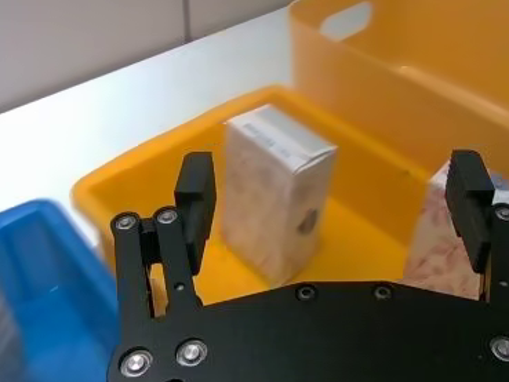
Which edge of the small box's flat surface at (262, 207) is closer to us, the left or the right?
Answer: The right edge
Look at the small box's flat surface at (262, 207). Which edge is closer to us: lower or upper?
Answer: The upper edge
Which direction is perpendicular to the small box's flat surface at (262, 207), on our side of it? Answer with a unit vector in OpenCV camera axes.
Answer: (-0.78, 0.38, -0.50)
